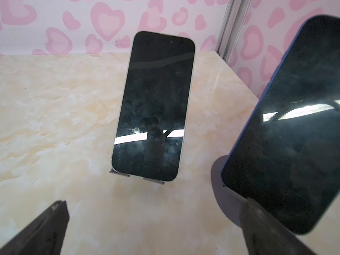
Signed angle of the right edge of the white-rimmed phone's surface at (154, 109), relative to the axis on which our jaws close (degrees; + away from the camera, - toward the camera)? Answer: -2
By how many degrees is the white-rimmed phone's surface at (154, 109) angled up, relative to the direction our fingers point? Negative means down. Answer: 33
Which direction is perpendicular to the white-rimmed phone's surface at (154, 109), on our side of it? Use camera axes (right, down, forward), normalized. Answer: (0.07, -0.01, -1.00)
